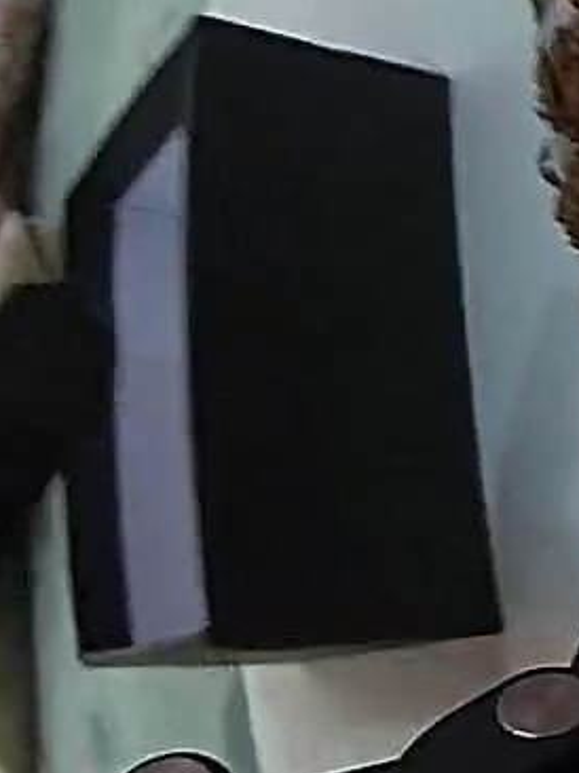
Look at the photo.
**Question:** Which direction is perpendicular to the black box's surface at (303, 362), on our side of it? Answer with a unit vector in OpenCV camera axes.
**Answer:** [0.38, -0.22, -0.90]

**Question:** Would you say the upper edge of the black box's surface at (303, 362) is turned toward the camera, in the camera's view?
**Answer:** Nope.

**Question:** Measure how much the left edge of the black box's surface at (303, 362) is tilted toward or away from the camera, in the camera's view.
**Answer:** 24 deg toward.

